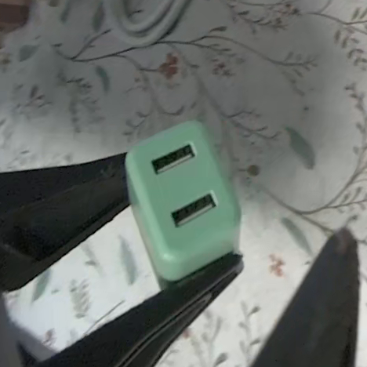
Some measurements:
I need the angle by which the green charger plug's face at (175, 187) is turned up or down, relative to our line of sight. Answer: Up by 20 deg.
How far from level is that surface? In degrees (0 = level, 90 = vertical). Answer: 59 deg.
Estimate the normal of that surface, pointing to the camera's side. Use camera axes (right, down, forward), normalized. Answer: [-0.03, -0.34, -0.94]
